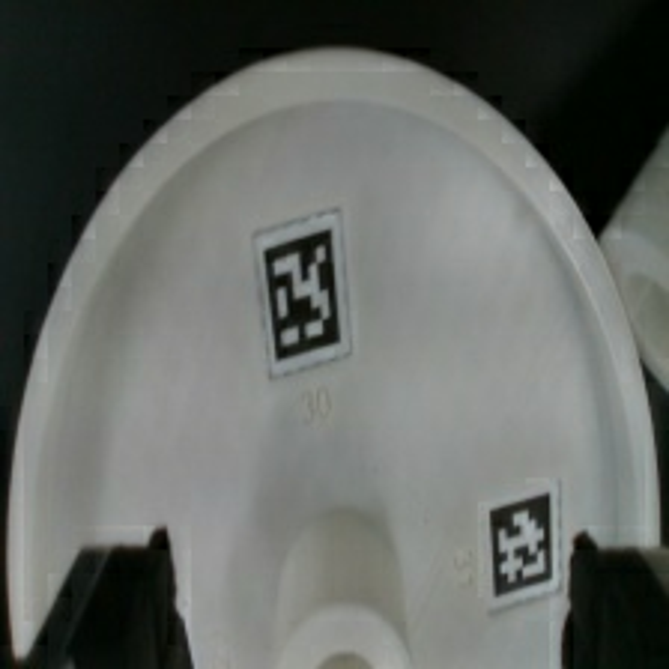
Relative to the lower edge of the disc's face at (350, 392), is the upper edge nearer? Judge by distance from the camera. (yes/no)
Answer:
yes
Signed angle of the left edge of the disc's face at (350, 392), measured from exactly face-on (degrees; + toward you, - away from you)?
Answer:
5
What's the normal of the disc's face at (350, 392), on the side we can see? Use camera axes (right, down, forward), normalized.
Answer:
(0.05, 0.34, -0.94)
